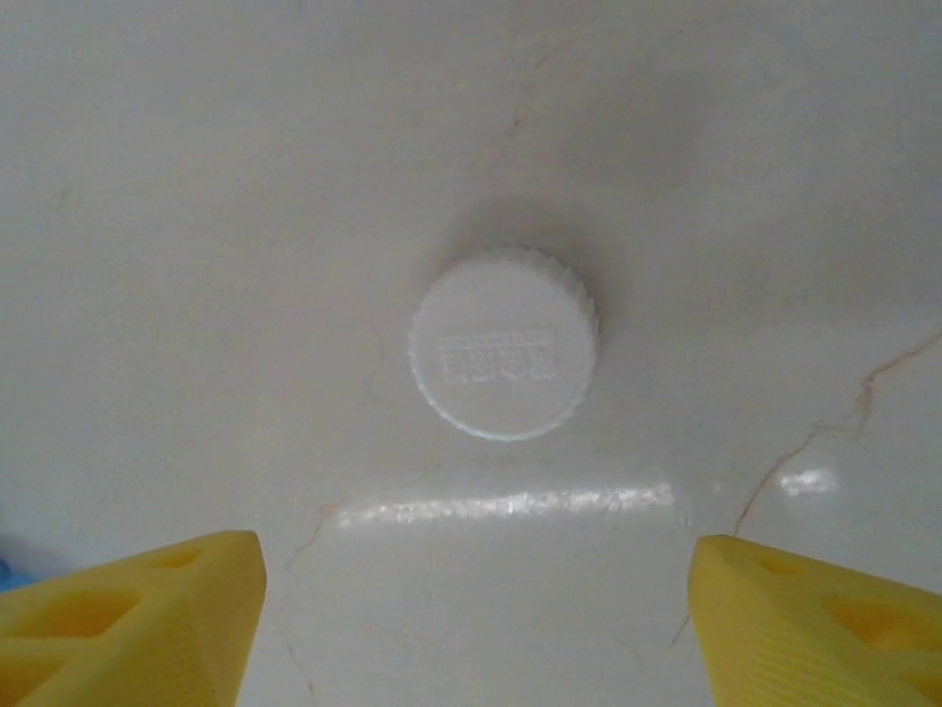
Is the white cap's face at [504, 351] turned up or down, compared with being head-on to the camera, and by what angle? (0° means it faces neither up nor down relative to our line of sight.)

down by 16 degrees

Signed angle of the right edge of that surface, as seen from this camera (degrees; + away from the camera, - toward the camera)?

-9

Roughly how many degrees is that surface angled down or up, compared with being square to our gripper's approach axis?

up by 11 degrees

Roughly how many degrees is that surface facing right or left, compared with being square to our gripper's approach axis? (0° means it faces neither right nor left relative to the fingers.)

left by 12 degrees

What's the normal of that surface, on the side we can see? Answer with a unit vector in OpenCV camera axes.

[-0.21, 0.27, -0.94]

